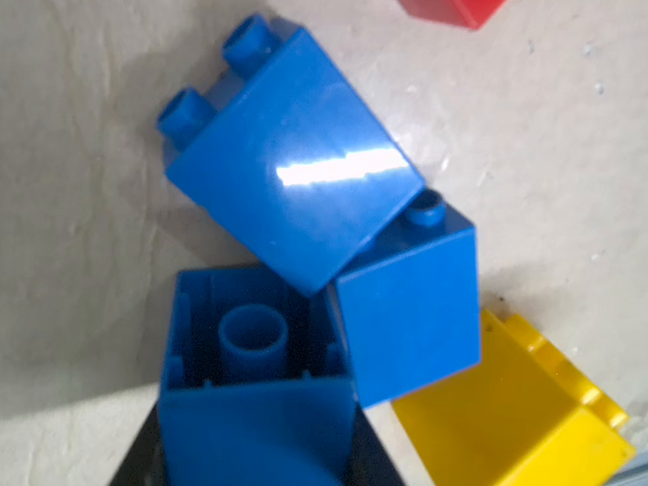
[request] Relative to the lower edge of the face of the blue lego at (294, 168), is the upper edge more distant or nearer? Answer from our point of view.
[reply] nearer
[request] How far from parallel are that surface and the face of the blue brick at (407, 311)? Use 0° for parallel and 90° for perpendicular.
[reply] 0 degrees
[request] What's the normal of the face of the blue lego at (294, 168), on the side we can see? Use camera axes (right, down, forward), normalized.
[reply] [0.32, 0.51, -0.80]
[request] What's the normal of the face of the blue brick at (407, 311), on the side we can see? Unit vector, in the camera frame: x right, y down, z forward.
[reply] [0.32, 0.51, -0.80]
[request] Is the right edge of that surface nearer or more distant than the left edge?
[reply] more distant
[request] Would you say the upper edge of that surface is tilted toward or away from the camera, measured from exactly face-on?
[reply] toward the camera
